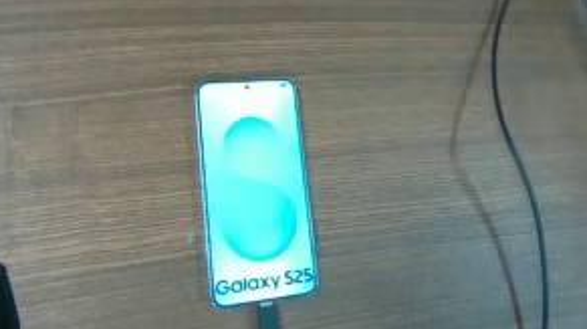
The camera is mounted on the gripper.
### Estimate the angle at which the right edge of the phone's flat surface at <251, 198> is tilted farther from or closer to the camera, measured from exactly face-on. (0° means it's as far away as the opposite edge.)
Farther by 12°.

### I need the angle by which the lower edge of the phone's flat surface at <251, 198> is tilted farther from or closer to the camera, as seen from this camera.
Closer by 4°.

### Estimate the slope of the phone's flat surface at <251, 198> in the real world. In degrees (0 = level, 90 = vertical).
2°.

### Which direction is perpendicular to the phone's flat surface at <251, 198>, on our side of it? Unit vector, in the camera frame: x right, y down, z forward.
(0.27, -0.12, -0.96)

